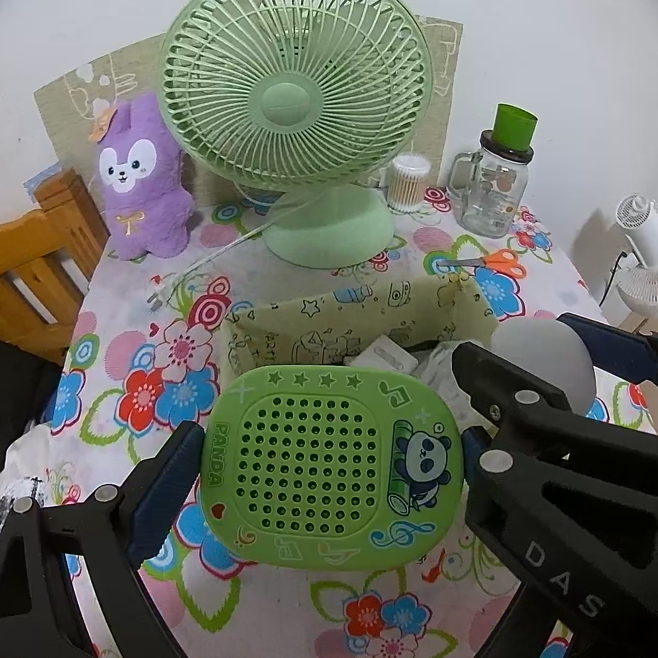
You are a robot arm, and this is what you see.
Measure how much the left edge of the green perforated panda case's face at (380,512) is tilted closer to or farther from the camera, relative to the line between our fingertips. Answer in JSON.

{"direction": "farther", "degrees": 2}

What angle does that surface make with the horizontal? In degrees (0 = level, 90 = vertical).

5 degrees.

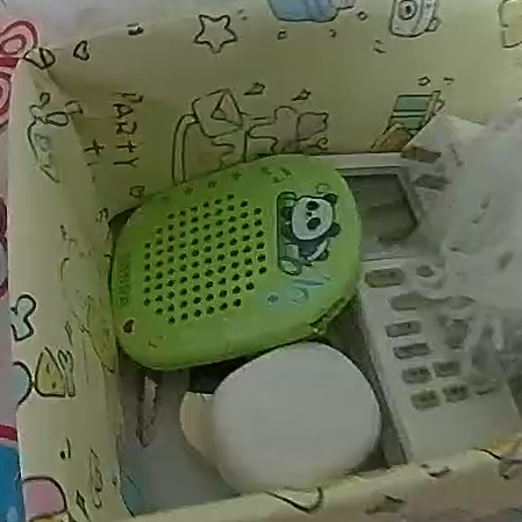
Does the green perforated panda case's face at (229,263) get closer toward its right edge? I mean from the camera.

Yes.

